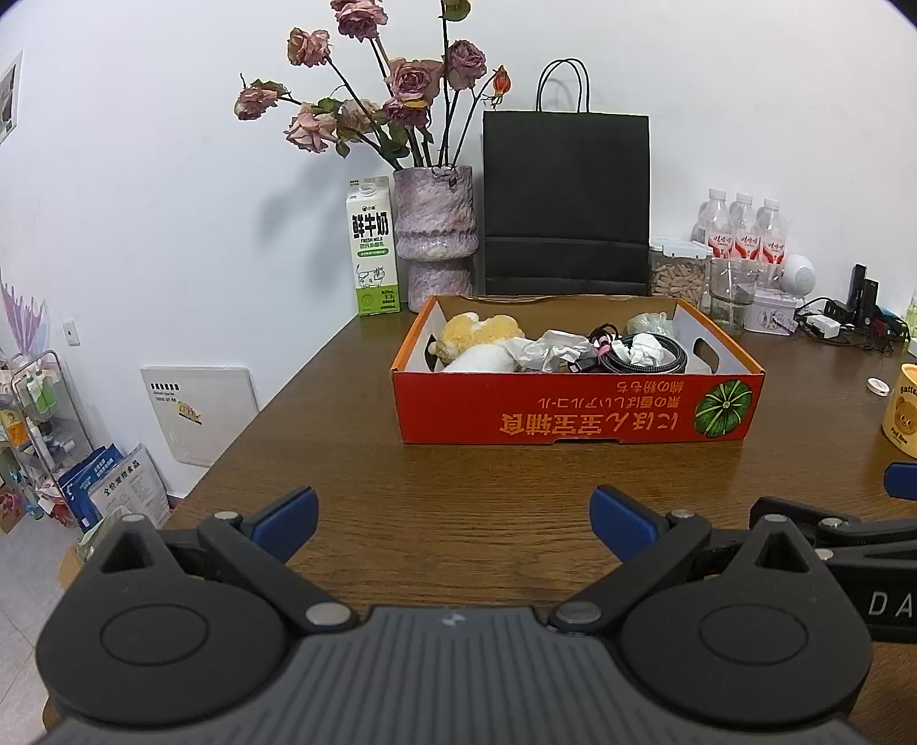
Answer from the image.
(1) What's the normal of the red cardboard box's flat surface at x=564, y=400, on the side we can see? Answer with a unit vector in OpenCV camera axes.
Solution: [-0.09, 0.48, -0.87]
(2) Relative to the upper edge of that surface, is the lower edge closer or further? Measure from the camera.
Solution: further
